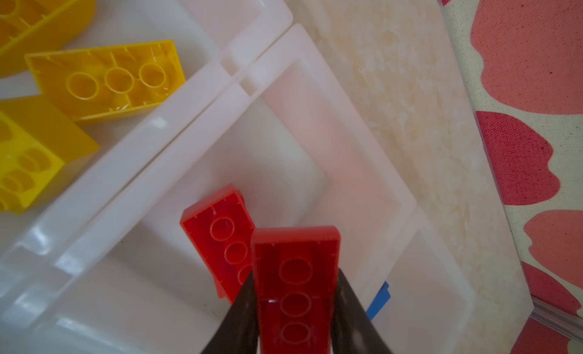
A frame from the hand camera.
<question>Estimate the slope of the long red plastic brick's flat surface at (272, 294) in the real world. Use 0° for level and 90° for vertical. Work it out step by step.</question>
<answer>Normal (right, down, forward): x=0.04, y=0.29, z=-0.96
Up: x=0.38, y=0.13, z=-0.91
Result: 22 deg</answer>
